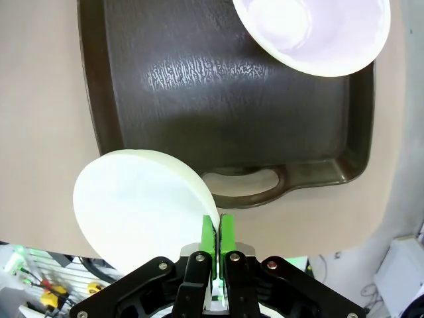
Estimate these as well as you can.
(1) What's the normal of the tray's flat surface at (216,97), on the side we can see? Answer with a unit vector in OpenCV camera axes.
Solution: x=-0.05, y=0.39, z=-0.92
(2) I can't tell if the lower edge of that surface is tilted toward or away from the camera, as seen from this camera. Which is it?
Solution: away from the camera
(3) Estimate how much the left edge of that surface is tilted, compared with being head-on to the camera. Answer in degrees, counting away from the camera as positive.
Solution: 2
